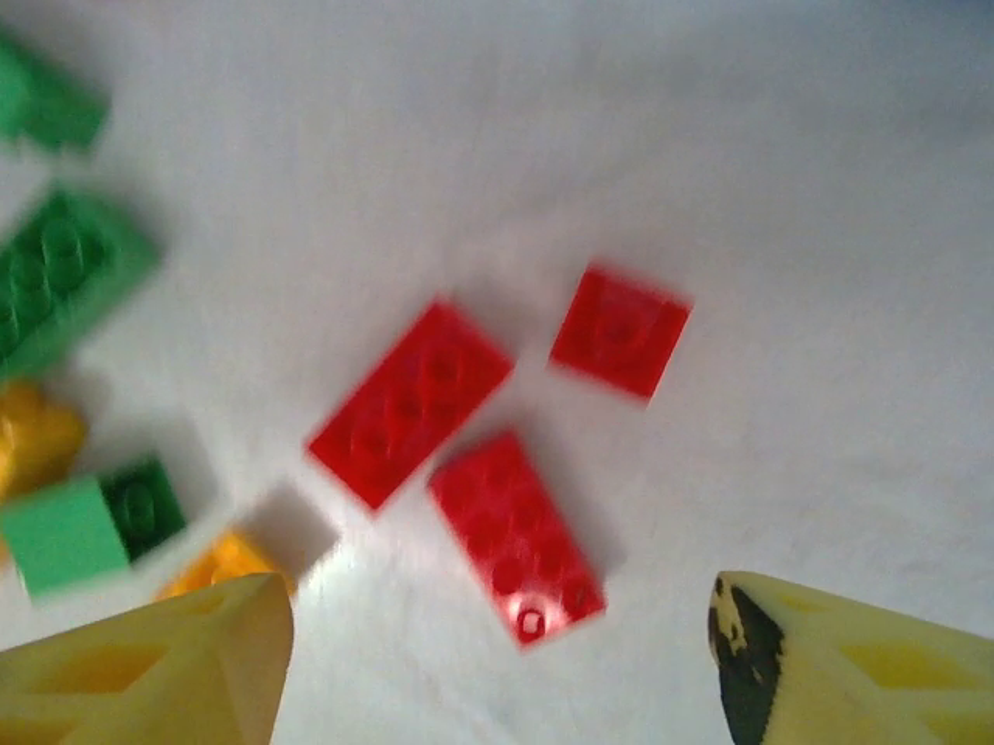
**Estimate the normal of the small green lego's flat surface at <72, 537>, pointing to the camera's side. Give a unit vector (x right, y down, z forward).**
(-0.08, 0.15, -0.99)

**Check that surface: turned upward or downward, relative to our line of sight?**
Down.

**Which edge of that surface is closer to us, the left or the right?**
Right.

